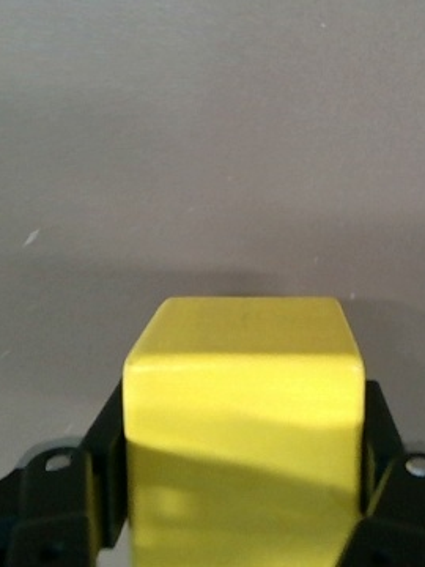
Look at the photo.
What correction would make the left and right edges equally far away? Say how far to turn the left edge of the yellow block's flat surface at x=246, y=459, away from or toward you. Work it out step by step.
Normal (right, down, forward): (-0.11, 0.21, -0.97)
Result: Turn it 3° toward me
